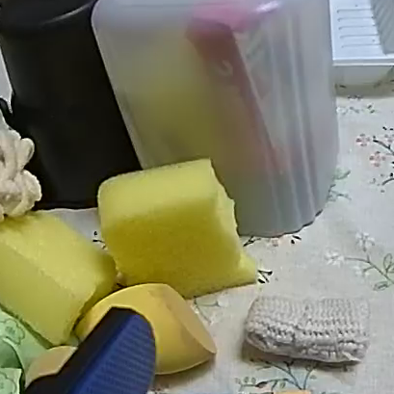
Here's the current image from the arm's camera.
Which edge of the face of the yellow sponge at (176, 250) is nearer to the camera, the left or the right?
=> Left.
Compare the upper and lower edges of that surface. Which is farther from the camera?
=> Lower.
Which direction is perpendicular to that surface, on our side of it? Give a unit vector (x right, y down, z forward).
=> x=0.14, y=0.67, z=-0.73
